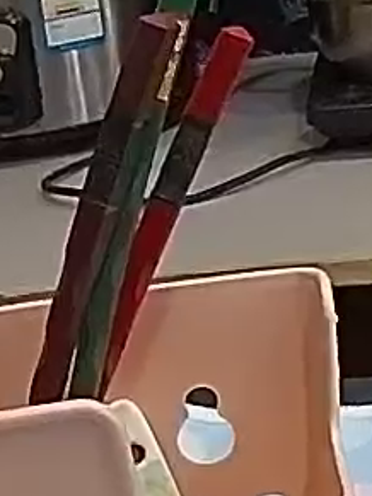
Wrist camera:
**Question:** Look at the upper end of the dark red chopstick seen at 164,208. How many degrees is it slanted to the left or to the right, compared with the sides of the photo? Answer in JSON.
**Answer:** {"direction": "right", "degrees": 21}

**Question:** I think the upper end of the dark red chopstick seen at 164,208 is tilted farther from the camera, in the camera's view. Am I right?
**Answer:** no

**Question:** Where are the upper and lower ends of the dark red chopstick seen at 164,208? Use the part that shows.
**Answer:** 239,25 and 96,395

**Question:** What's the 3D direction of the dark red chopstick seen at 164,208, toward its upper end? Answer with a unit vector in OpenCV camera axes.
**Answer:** [0.34, -0.90, -0.26]

